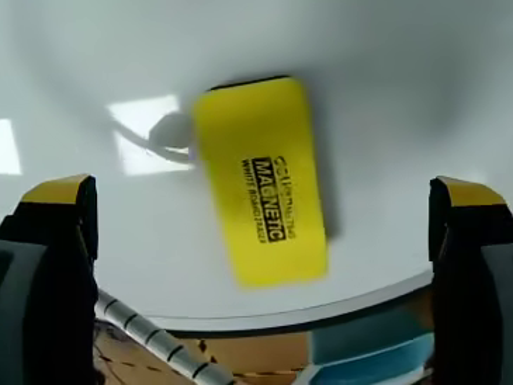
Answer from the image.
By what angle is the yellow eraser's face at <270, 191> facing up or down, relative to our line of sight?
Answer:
down by 25°
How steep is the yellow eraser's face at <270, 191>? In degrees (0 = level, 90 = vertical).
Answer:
1°
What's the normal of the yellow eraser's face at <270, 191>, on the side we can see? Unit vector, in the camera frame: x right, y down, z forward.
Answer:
x=-0.04, y=0.42, z=-0.91
